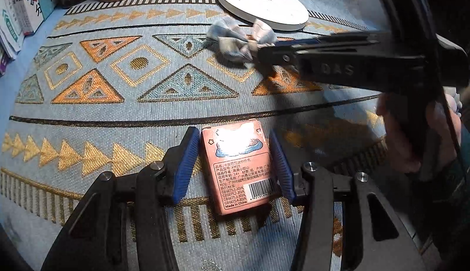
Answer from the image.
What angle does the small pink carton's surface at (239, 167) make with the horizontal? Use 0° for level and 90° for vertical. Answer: 6°
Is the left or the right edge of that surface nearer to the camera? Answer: left
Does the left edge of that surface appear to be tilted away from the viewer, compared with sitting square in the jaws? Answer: no
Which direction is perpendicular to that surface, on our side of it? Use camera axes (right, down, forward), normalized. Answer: (0.18, -0.28, -0.94)
